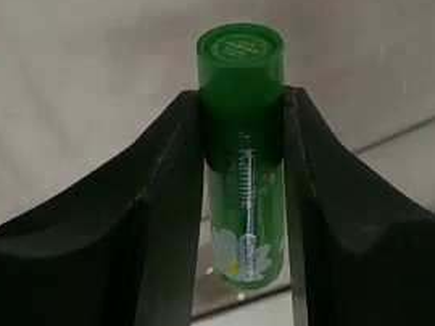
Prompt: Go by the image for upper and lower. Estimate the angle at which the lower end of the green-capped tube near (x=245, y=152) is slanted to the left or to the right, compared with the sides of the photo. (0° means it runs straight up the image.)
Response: Right by 2°

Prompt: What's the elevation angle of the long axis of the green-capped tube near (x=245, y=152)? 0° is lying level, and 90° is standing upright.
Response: 6°

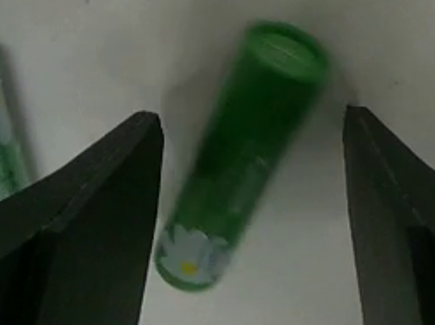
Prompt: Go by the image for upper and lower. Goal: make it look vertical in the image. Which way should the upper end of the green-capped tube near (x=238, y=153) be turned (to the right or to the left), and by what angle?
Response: Turn it left by 25°

